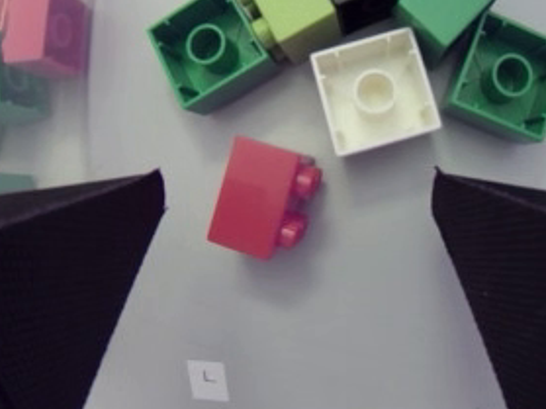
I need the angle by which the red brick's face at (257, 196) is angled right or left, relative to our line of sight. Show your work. Normal (right, down, forward): (-0.20, 0.09, -0.98)
Result: 14 degrees left.
